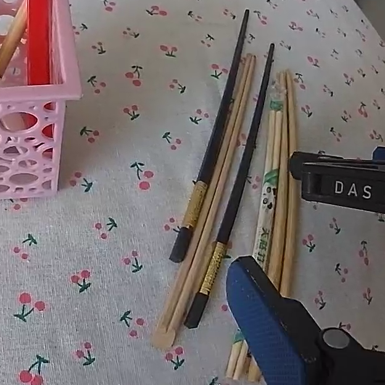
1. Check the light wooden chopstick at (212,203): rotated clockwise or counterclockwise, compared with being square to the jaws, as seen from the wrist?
CW.
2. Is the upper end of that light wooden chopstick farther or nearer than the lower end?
Farther.
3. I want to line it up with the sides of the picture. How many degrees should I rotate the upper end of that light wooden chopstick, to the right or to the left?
Turn it 17 deg left.
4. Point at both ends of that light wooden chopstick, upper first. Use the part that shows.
(250,54) and (160,349)
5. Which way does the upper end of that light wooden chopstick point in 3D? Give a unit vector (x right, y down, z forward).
[0.28, -0.83, 0.49]
